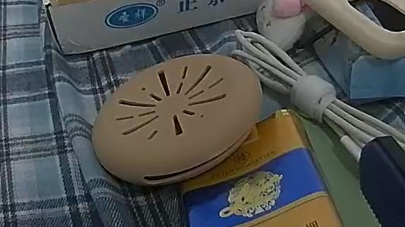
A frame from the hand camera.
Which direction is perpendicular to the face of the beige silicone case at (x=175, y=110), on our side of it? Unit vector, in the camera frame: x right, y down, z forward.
(-0.26, -0.71, -0.65)
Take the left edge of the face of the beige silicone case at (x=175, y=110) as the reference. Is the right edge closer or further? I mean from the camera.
Closer.
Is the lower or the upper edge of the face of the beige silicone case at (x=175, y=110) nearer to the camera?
The lower edge.
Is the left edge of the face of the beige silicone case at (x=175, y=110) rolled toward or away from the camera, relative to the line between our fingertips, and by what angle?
17° away from the camera.
